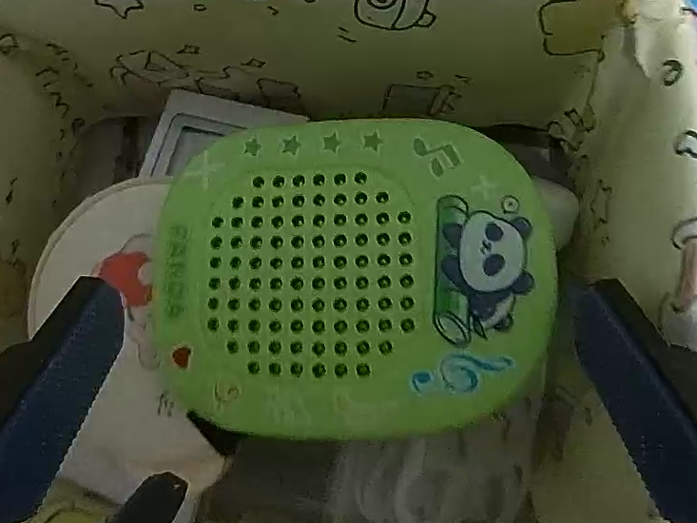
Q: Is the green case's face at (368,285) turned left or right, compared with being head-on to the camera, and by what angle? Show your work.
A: Normal (right, down, forward): (-0.11, -0.14, -0.98)
Result: Left by 5°
